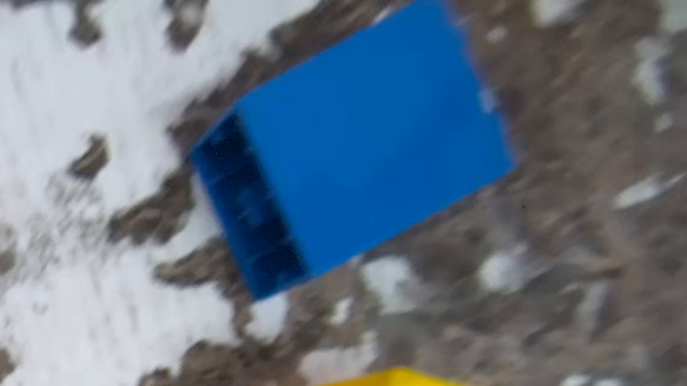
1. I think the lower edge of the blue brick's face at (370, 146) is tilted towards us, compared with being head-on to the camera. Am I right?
yes
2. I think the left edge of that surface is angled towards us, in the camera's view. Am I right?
yes
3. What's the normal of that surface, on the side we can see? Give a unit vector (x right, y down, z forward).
[0.59, -0.33, -0.73]
